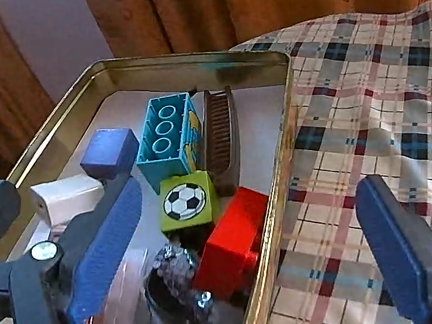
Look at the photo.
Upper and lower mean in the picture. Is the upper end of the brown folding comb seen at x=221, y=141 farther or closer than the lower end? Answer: Farther
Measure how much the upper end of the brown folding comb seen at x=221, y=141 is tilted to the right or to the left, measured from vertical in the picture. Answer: 2 degrees left
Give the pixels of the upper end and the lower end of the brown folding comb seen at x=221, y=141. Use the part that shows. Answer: x=219, y=87 and x=223, y=195
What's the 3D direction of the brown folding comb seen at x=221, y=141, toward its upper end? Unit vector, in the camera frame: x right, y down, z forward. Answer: x=-0.02, y=-0.78, z=0.63
